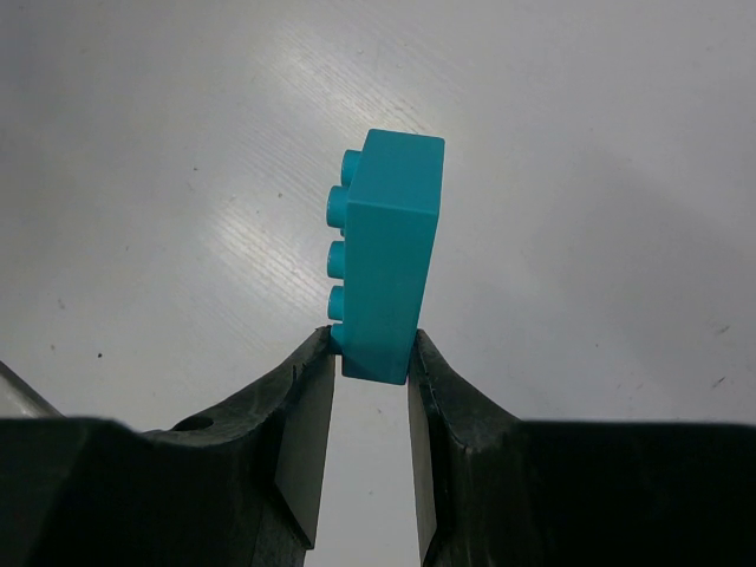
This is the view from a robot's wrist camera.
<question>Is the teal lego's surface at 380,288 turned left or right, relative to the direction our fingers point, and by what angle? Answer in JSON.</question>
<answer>{"direction": "left", "degrees": 5}</answer>
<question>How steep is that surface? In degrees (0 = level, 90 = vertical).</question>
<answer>40 degrees.</answer>
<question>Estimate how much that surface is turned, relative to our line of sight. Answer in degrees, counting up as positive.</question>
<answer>-46</answer>
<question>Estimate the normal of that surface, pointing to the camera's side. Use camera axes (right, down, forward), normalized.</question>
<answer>(-0.11, 0.71, -0.70)</answer>
